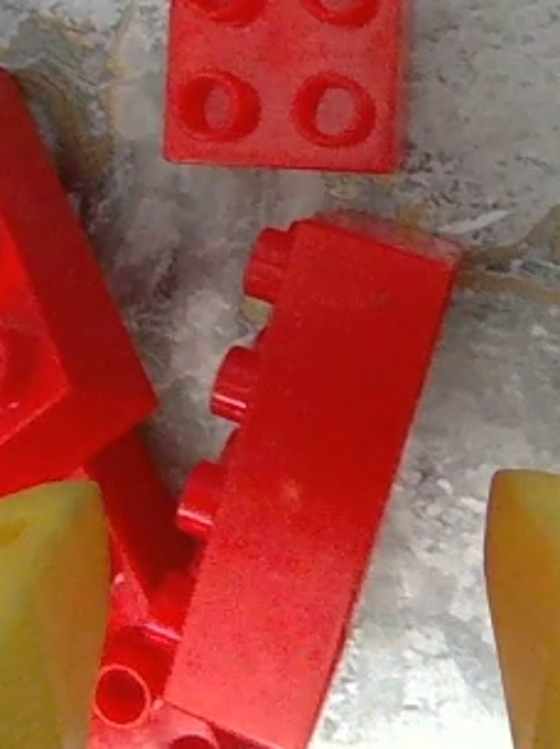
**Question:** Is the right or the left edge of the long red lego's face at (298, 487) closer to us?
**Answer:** right

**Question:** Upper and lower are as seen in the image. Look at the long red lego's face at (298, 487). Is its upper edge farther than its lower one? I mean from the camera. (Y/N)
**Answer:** N

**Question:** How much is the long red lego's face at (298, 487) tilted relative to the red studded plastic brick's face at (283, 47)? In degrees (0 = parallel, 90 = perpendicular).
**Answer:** 4 deg

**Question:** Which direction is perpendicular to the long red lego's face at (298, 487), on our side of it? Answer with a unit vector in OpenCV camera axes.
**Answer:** [-0.27, 0.21, -0.94]

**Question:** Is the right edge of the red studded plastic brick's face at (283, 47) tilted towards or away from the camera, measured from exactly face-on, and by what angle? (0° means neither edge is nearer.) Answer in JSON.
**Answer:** {"direction": "towards", "degrees": 11}

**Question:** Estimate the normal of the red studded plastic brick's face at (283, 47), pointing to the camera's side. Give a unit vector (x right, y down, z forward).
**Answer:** [-0.20, 0.21, -0.96]

